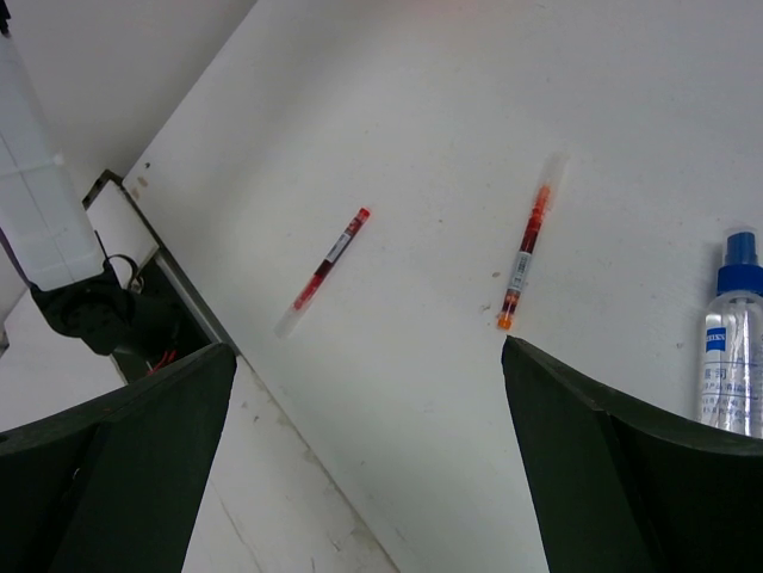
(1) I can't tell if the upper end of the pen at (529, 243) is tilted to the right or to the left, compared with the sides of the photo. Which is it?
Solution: to the right
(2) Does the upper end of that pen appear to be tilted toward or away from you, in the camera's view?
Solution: away from me
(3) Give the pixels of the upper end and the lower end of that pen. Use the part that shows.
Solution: (558, 152) and (501, 329)
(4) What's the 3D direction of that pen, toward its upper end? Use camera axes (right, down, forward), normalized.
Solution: (0.36, -0.91, 0.20)
